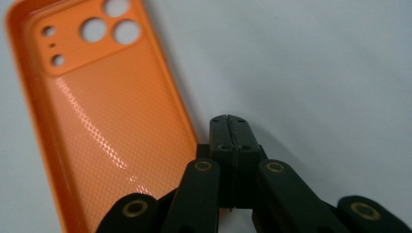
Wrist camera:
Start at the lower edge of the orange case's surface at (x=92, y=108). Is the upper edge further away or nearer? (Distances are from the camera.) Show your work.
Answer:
Normal (right, down, forward): x=-0.06, y=-0.14, z=-0.99
Result: Further away
